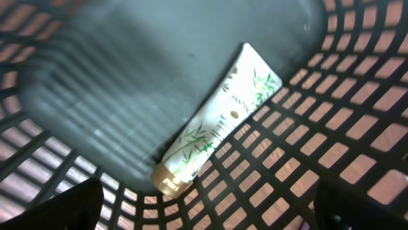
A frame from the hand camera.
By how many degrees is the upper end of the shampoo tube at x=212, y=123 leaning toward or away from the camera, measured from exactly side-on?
3 deg away from the camera.
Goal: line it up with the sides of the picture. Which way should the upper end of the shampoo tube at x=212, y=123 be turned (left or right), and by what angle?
Turn it 40 deg left.
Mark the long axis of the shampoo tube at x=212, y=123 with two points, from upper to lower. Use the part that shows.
x=267, y=58 and x=158, y=188
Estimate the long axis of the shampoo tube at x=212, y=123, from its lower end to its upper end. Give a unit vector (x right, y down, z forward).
x=0.64, y=-0.76, z=0.05
